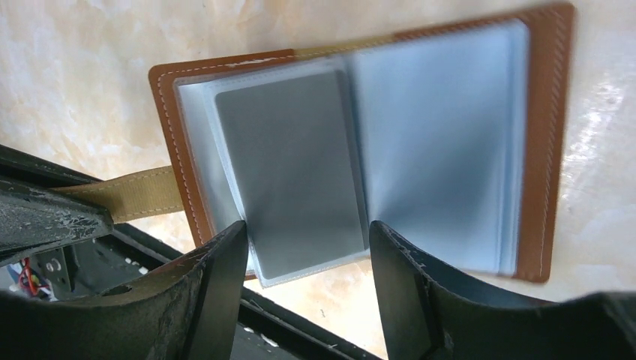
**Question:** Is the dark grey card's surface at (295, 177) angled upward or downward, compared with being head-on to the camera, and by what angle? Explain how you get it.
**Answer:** Normal (right, down, forward): (0.18, 0.30, -0.94)
Result: downward by 17 degrees

